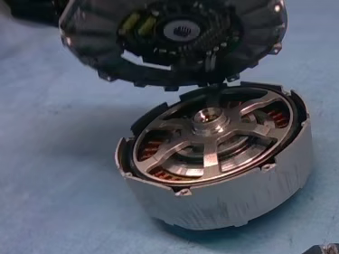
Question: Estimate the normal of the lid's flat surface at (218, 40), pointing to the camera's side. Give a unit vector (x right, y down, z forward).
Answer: [-0.08, 0.89, -0.44]

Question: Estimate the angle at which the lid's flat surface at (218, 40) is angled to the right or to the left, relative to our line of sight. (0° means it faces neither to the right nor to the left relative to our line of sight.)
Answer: 4 degrees to the left

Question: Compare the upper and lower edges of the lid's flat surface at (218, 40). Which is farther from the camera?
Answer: the lower edge

